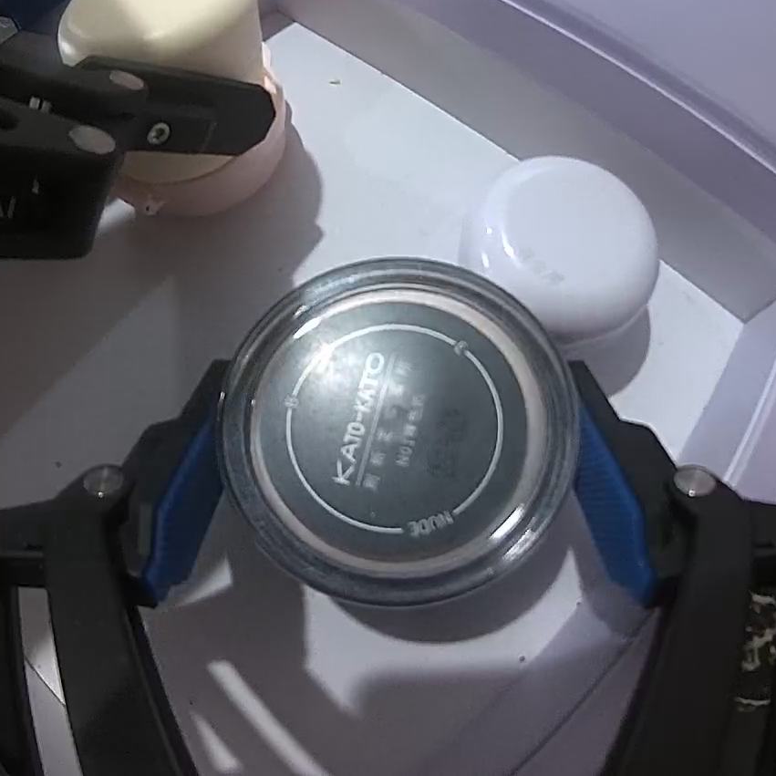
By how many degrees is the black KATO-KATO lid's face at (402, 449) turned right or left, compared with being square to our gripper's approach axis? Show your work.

Normal (right, down, forward): [-0.05, -0.21, -0.98]
Fingers: [0.01, -0.53, 0.85]
Result: 3° left

